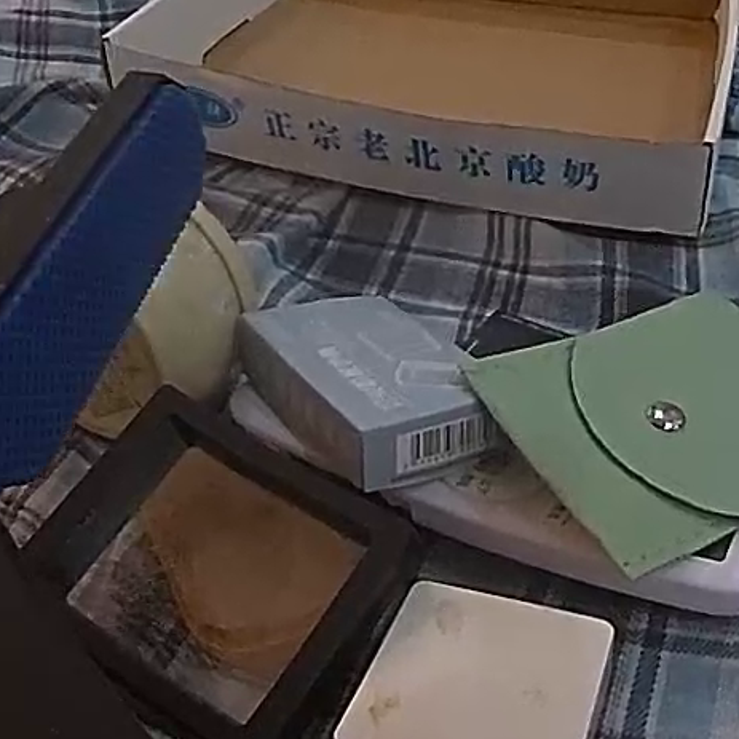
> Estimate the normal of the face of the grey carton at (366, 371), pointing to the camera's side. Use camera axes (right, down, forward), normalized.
x=-0.01, y=-0.83, z=-0.56
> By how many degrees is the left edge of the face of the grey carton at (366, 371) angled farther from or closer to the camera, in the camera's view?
1 deg farther from the camera
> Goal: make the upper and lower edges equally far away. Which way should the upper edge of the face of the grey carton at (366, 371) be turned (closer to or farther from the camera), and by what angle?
turn it 56 deg closer to the camera
